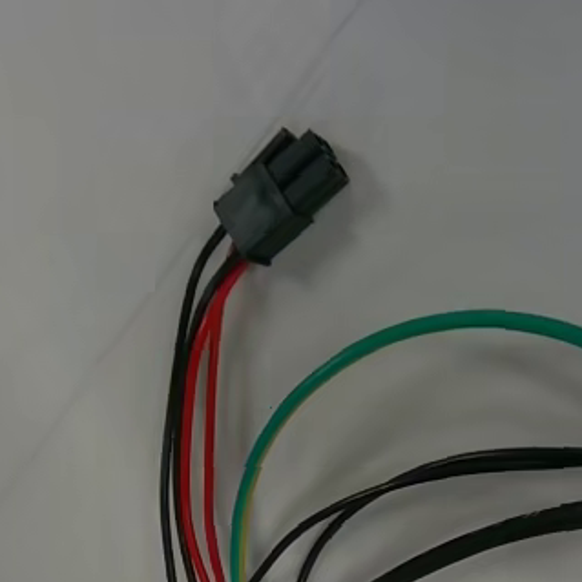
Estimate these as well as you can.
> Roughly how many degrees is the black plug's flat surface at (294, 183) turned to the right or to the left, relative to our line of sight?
15 degrees left
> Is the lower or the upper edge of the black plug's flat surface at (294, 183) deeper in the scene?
upper
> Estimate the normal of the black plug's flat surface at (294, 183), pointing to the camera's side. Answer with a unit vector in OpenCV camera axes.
(-0.25, -0.12, -0.96)
